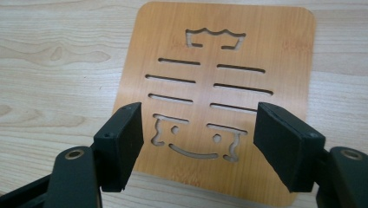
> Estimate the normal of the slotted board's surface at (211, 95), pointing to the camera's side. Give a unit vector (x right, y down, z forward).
x=-0.21, y=-0.17, z=-0.96
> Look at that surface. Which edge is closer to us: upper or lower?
Lower.
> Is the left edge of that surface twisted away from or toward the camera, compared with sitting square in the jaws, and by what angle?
Away by 12 degrees.
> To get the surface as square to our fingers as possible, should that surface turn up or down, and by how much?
Turn it down by 28 degrees.
